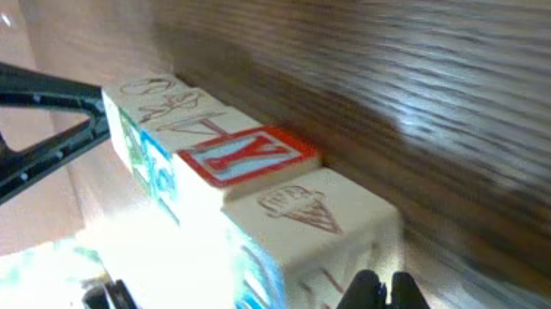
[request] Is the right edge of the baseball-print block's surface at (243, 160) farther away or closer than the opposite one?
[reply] Closer
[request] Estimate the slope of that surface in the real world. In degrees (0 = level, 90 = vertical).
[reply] 90°
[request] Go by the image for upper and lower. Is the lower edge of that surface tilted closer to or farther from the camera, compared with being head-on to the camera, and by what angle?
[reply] Closer by 66°
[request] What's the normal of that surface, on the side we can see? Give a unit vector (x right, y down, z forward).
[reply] [-0.09, -0.91, -0.40]
